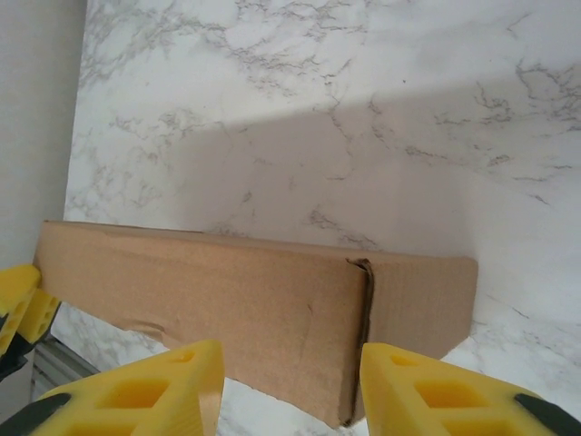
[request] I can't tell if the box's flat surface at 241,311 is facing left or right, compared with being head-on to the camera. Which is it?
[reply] Left.
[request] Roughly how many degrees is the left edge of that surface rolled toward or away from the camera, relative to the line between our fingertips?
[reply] Away from the camera by 36°.
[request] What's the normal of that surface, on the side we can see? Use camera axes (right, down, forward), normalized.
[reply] [-0.60, -0.07, -0.79]
